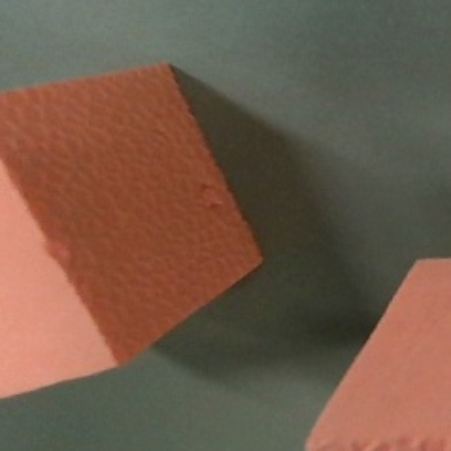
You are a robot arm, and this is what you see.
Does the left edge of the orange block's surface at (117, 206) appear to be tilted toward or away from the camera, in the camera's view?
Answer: Toward.
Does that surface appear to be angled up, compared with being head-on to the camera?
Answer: Yes.
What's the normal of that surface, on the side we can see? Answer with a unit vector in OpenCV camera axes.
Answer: [0.76, -0.27, -0.59]
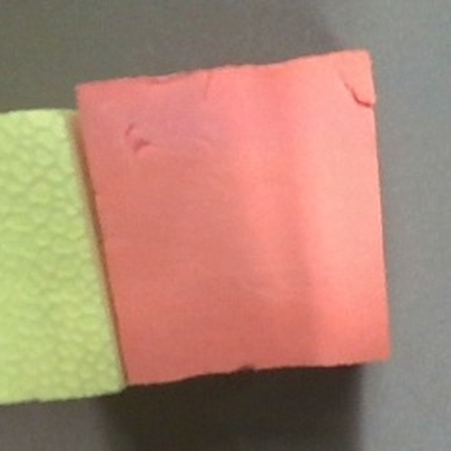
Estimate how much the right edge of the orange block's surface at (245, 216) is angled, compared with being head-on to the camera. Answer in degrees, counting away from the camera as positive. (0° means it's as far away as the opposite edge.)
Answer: -8
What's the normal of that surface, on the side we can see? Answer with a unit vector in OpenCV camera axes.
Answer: [-0.17, 0.05, -0.98]
